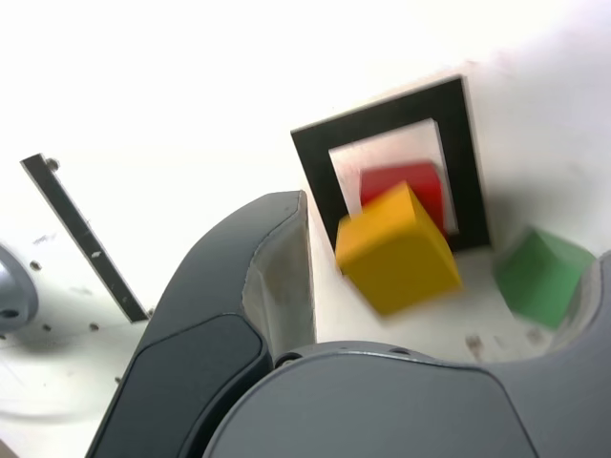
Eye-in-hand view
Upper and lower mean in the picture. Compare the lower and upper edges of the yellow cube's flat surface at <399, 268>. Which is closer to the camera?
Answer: The upper edge.
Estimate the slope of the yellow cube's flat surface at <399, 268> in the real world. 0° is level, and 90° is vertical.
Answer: 1°.
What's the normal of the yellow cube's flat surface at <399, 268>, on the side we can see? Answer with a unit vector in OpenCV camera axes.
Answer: (-0.14, 0.44, -0.89)
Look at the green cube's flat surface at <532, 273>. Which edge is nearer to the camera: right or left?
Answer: The right edge.
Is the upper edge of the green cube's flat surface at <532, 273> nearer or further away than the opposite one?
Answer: Further away.
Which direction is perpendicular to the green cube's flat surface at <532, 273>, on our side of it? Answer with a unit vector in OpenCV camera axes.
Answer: (-0.92, -0.39, -0.05)
